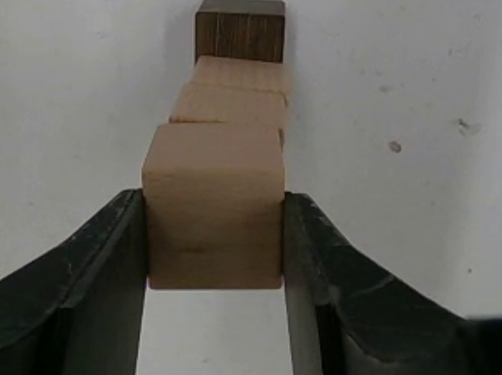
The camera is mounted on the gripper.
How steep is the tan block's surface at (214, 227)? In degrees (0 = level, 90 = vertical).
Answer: 4°
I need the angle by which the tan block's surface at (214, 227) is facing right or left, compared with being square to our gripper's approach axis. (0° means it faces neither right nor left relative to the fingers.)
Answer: Right by 1°
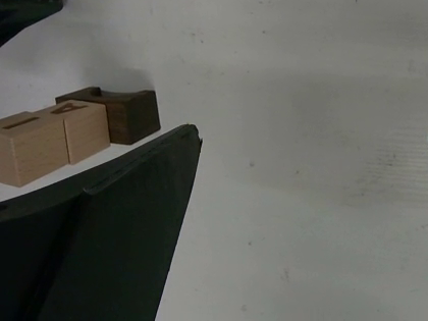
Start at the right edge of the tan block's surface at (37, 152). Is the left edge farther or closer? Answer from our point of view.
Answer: Closer
